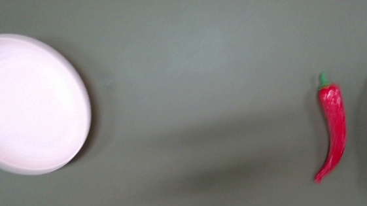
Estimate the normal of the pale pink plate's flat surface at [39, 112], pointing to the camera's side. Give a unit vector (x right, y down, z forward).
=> x=-0.09, y=0.04, z=-0.99
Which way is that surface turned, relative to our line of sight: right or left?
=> left
